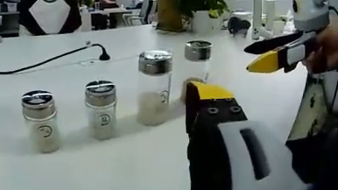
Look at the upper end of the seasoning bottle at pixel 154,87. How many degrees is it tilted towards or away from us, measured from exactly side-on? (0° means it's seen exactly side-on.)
26 degrees towards us.
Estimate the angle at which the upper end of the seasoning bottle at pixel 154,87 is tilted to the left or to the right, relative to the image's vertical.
2 degrees to the right.
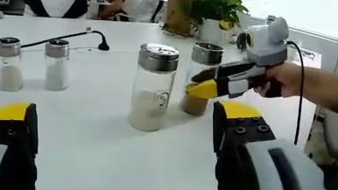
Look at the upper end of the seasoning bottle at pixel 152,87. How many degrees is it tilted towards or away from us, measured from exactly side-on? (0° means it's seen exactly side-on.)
28 degrees towards us.
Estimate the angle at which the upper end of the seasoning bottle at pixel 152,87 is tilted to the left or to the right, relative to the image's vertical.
14 degrees to the right.
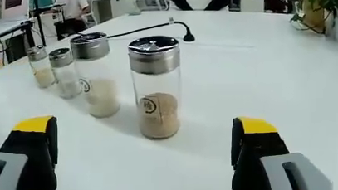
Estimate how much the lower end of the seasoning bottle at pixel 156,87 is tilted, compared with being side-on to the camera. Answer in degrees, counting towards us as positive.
-33
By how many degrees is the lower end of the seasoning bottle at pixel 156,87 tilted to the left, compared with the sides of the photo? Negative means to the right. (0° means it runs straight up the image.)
-4
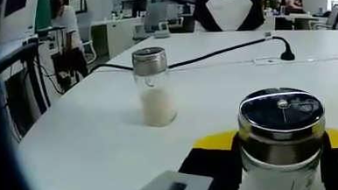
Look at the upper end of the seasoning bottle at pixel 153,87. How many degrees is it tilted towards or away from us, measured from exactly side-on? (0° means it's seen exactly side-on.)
22 degrees towards us.
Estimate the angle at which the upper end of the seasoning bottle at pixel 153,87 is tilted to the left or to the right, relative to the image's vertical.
11 degrees to the left.
